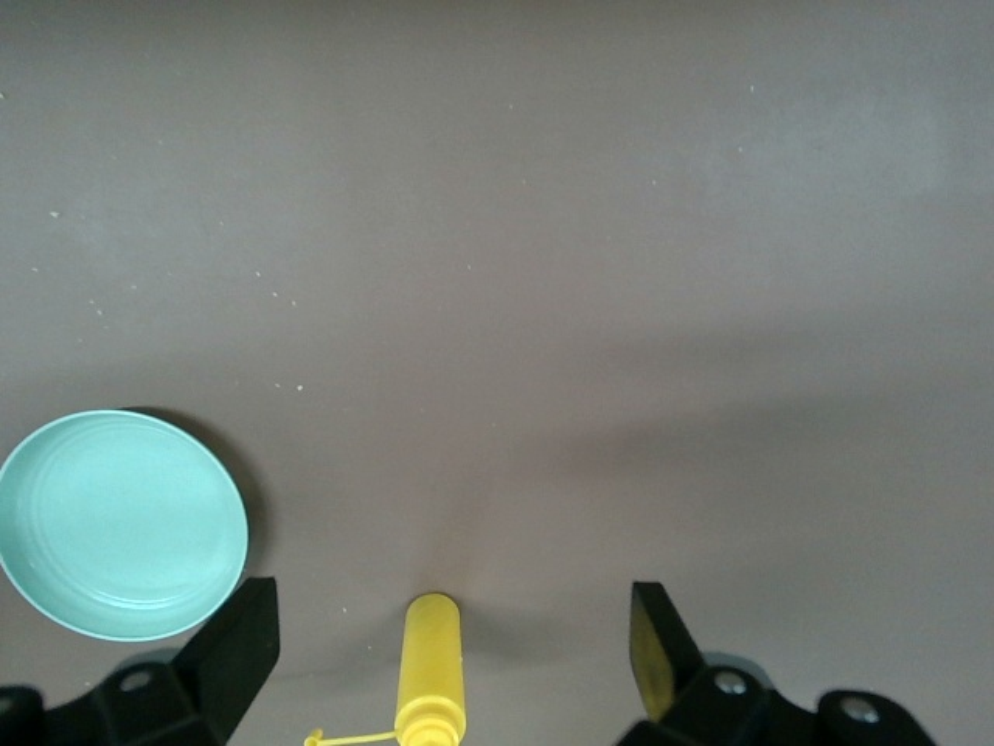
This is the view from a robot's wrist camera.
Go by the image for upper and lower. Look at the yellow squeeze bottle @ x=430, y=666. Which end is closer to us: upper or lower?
lower
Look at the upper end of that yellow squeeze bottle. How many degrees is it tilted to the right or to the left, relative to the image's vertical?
right by 2 deg
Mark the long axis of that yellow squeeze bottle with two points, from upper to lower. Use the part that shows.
x=433, y=594 and x=427, y=745
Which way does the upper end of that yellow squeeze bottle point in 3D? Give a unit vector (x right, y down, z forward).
[-0.08, -0.22, 0.97]
